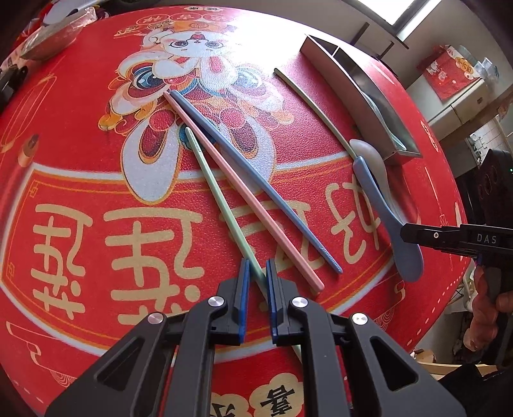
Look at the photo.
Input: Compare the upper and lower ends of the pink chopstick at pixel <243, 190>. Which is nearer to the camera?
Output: the lower end
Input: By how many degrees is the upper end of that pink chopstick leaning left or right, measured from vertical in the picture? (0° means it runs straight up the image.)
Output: 38 degrees left
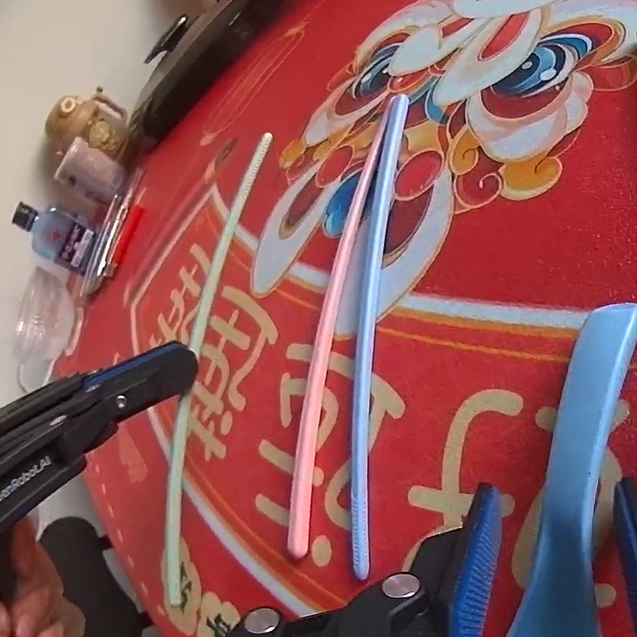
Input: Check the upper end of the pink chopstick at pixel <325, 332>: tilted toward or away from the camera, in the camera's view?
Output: away from the camera
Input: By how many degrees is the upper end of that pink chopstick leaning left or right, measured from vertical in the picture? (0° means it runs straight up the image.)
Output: 11 degrees right
